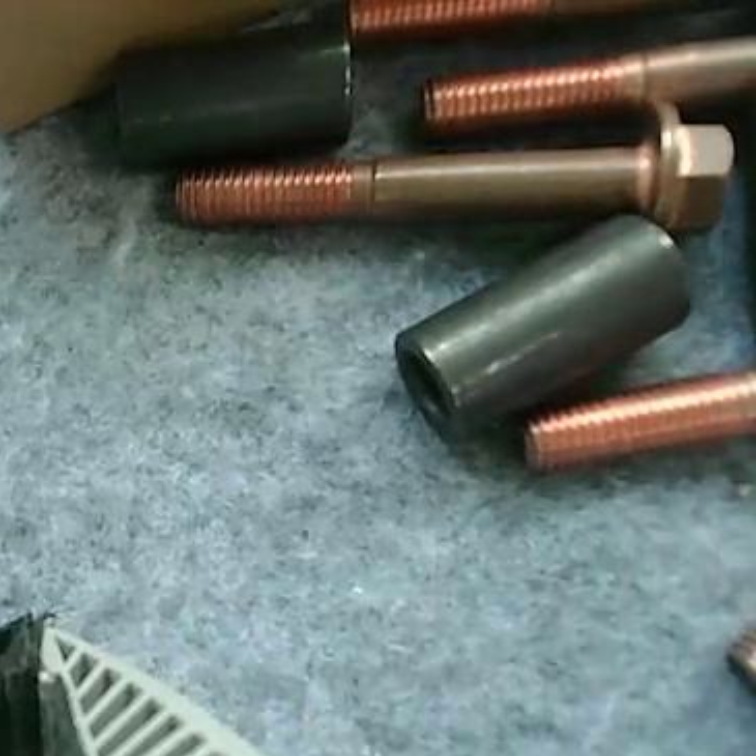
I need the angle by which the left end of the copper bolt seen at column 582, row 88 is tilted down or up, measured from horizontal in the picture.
8 degrees down
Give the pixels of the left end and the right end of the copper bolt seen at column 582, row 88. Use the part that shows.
column 425, row 111 and column 755, row 66
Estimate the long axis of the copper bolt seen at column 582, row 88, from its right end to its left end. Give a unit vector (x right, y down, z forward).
[-1.00, 0.05, 0.04]
